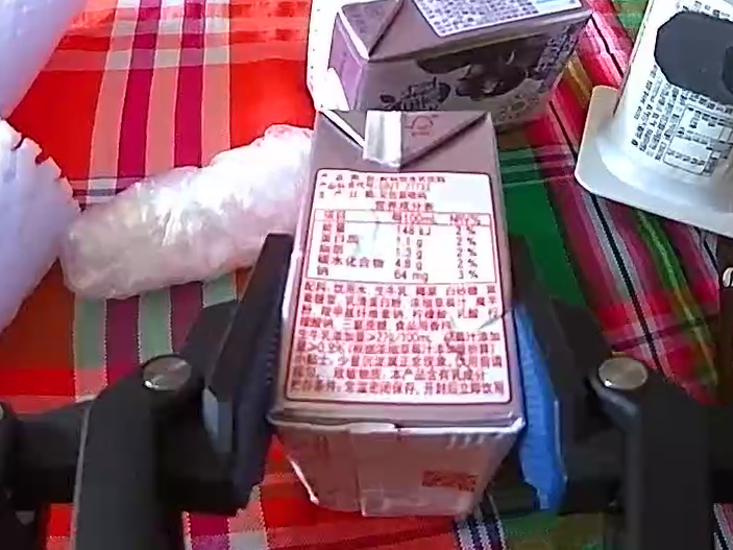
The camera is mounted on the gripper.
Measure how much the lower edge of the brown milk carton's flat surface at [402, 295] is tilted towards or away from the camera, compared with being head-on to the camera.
Towards the camera by 31 degrees.

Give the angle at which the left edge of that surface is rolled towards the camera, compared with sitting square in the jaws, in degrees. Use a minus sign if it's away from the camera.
-1

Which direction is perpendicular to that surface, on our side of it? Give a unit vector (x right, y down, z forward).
[-0.03, -0.54, -0.84]

